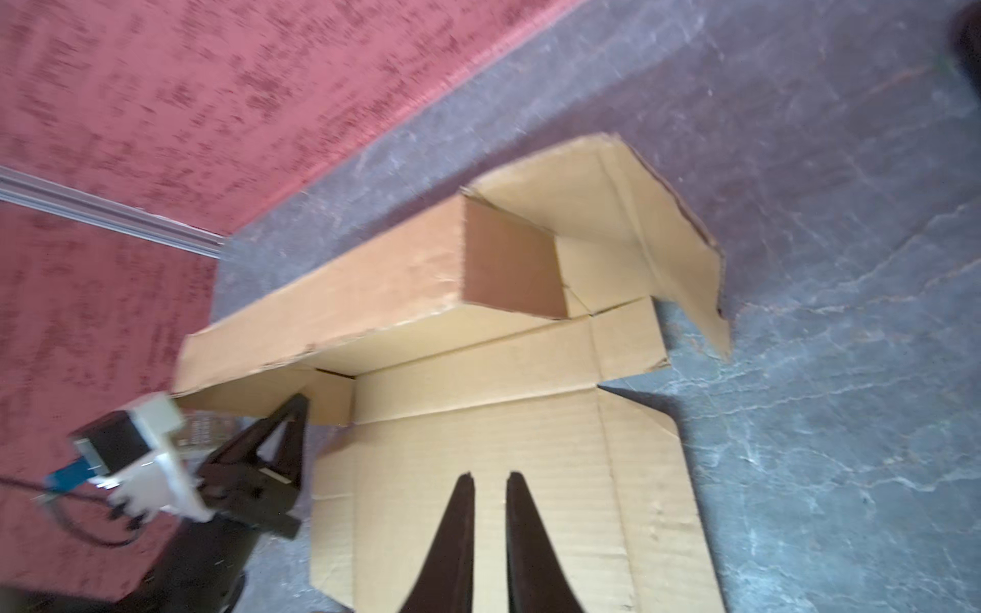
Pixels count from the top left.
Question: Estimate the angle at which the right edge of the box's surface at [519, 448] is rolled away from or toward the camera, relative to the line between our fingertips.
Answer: 33 degrees toward

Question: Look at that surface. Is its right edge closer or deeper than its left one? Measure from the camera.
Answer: closer

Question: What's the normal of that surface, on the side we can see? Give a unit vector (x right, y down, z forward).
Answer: [-0.52, -0.20, -0.83]

